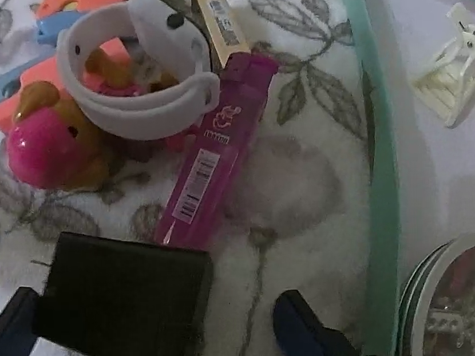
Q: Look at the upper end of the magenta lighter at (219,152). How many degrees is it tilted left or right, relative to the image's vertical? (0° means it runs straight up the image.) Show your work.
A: Ends: upper (259,53); lower (177,251)
Result: Right by 23 deg.
